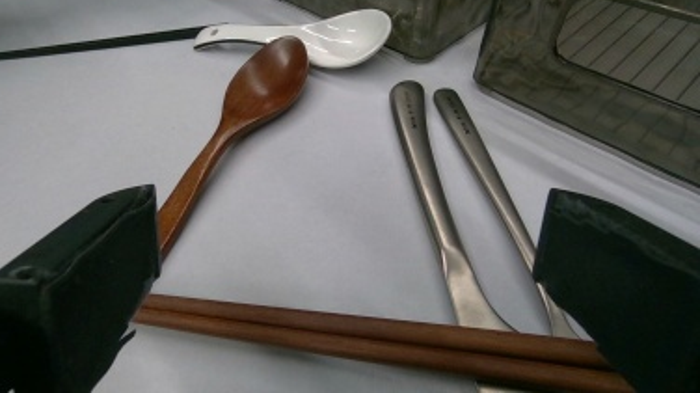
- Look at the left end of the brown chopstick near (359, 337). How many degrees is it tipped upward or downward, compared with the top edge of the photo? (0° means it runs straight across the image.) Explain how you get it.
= Ends: left (138, 307); right (629, 374)
Result: 8 degrees upward
